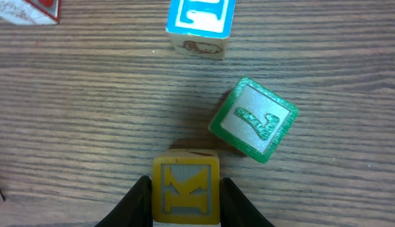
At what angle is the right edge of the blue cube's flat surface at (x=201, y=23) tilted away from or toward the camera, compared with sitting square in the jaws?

Toward the camera by 5°

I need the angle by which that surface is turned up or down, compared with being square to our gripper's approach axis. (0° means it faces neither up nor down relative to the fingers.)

Up by 26°

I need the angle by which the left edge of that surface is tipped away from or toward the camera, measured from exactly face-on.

Away from the camera by 3°

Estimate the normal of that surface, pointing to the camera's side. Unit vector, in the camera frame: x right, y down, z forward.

[-0.06, -0.02, -1.00]

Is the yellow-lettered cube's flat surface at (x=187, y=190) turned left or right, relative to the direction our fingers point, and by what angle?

Left by 5°

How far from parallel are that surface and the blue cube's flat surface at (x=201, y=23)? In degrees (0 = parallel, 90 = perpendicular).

6°

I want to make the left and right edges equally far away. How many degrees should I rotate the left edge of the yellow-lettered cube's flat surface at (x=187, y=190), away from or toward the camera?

Turn it toward the camera by 5°

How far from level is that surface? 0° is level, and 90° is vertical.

3°

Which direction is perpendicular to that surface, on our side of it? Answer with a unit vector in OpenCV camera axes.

[-0.04, -0.11, -0.99]

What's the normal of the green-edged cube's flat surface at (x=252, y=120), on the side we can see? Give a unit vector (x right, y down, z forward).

[-0.09, -0.04, -1.00]

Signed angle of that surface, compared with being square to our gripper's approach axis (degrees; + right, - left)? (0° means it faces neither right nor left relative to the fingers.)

-7

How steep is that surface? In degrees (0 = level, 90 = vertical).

2°

